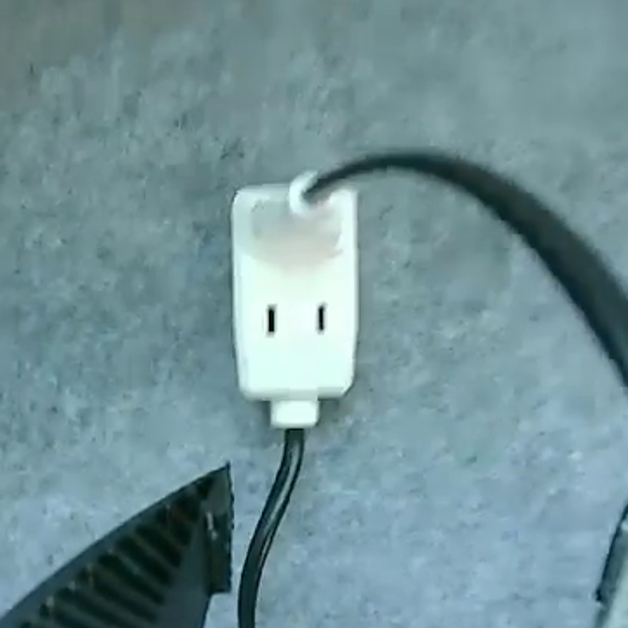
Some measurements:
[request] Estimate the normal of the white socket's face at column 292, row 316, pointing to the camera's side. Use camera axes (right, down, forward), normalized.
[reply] x=-0.01, y=0.16, z=-0.99
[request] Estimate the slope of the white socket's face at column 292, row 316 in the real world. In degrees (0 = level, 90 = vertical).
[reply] 13 deg
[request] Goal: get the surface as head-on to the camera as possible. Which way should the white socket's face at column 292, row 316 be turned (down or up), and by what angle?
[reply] turn it 10 deg up
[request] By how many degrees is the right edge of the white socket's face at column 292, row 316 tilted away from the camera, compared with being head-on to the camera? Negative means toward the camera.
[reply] -2
